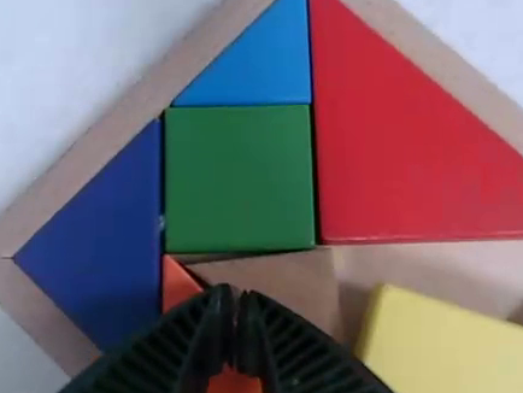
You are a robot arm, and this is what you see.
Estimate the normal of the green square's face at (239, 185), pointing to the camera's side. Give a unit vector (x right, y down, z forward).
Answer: (0.00, -0.17, -0.99)
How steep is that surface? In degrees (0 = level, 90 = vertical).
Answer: 1 degree
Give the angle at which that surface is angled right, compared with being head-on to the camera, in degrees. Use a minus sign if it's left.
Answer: -2
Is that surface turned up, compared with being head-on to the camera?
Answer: yes
